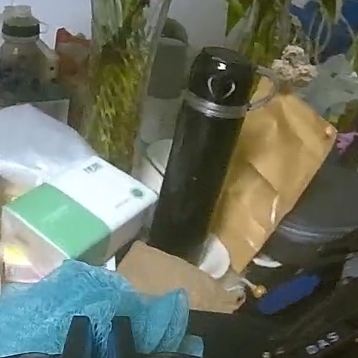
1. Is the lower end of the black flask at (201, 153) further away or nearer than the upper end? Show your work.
Ends: lower (171, 257); upper (228, 49)
Axis, upper to lower (right, down, forward): x=-0.23, y=0.85, z=0.47
Result: Further away.
